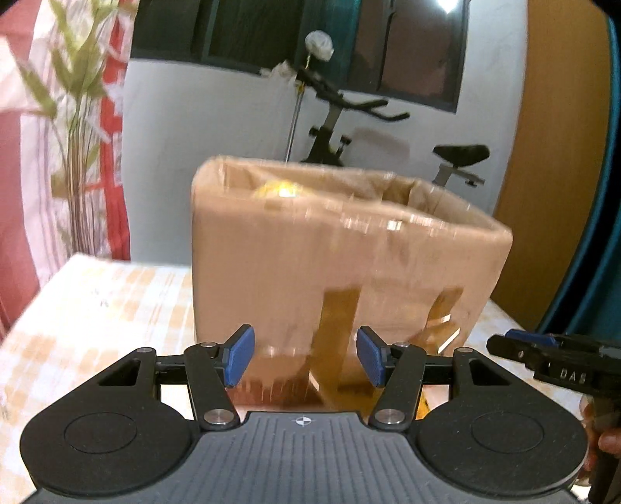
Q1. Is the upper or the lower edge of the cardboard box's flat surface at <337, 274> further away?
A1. Lower

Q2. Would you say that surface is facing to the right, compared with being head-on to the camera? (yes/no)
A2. Yes

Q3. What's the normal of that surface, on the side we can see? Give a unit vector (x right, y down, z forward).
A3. (0.20, 0.44, -0.87)

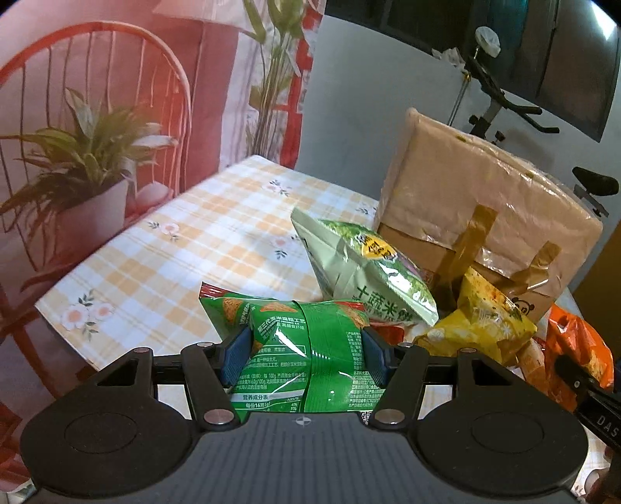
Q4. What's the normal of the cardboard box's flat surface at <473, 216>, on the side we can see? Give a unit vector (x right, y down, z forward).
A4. (-0.31, 0.52, -0.80)

